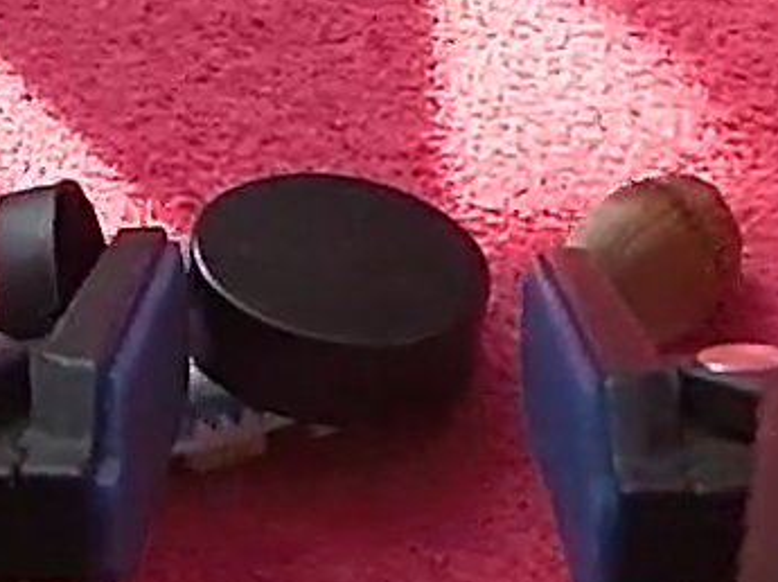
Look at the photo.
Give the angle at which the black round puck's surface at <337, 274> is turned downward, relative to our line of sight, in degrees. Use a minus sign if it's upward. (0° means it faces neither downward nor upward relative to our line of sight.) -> -54
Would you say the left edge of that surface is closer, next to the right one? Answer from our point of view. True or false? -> True.
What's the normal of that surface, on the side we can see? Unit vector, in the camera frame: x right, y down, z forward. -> x=0.25, y=-0.78, z=-0.57
